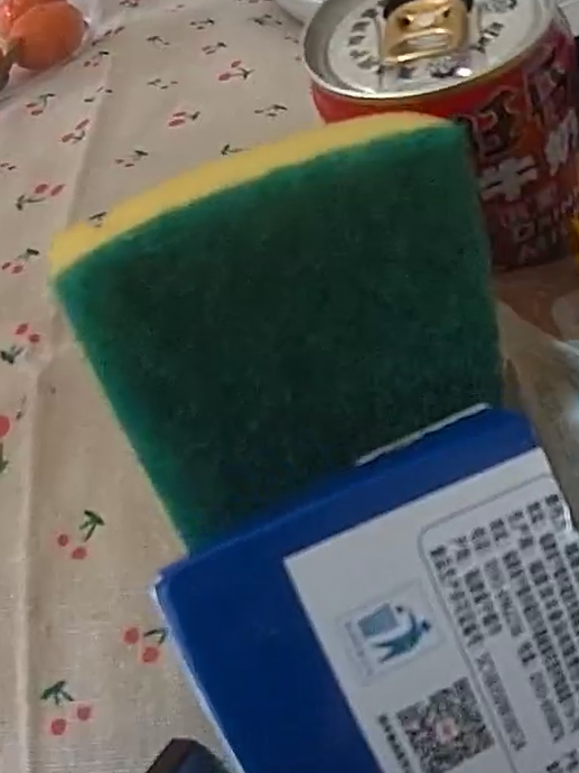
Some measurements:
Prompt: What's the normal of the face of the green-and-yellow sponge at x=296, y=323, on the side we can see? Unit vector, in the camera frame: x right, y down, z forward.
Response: (0.23, 0.25, -0.94)

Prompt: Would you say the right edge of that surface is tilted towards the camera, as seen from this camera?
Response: no

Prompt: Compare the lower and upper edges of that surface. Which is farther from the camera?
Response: the lower edge

